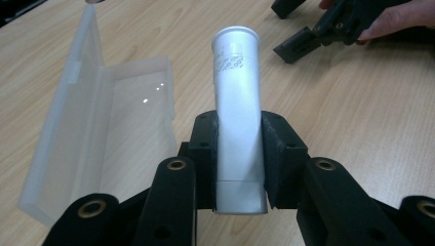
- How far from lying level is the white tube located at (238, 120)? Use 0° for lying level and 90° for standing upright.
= 14 degrees
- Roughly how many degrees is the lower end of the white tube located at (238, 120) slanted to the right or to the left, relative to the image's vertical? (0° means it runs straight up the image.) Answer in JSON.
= {"direction": "right", "degrees": 3}
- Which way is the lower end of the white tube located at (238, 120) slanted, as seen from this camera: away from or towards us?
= towards
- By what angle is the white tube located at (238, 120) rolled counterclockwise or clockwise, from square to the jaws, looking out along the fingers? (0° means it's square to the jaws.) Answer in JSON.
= {"direction": "CCW", "degrees": 2}
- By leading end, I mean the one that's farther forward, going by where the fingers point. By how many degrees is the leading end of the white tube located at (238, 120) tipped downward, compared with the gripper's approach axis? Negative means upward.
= -53
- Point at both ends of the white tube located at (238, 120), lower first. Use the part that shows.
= (243, 213) and (233, 26)
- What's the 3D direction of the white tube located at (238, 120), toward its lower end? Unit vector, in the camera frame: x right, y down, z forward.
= (0.02, 0.95, -0.33)
